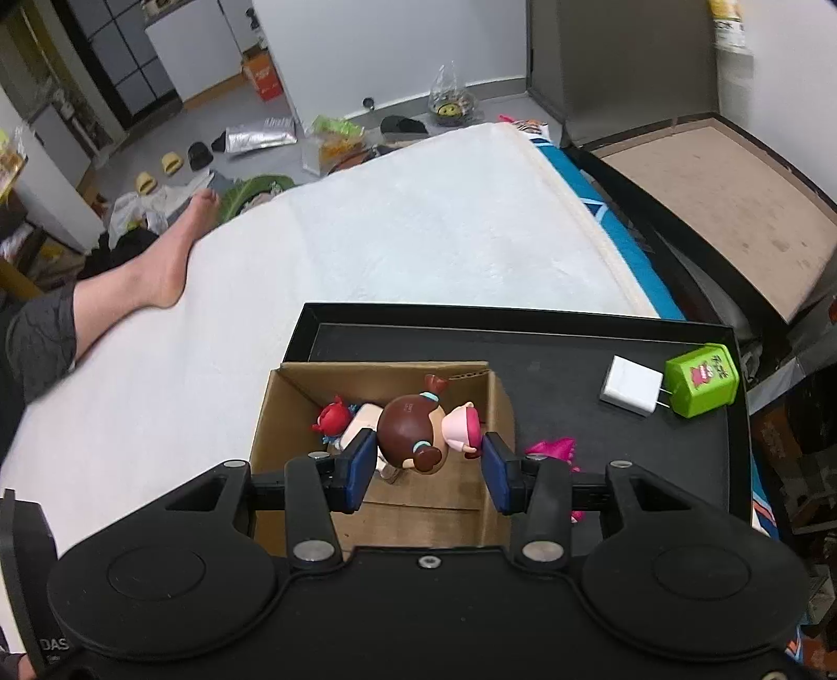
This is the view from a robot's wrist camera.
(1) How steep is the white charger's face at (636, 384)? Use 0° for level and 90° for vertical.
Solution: 2°
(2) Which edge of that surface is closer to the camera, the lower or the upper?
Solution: lower
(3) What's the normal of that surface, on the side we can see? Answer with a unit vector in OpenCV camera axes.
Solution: x=-0.17, y=-0.44, z=-0.88
